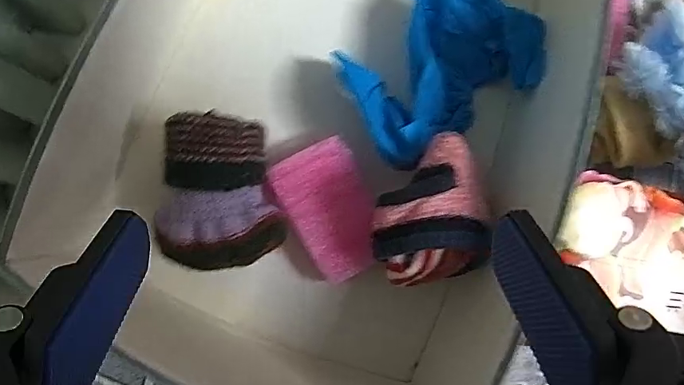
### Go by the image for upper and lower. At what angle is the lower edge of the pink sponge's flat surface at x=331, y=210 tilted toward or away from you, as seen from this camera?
2° away from me

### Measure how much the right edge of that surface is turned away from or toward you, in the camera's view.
6° away from me

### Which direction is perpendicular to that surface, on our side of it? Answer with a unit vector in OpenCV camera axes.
x=0.13, y=0.00, z=-0.99

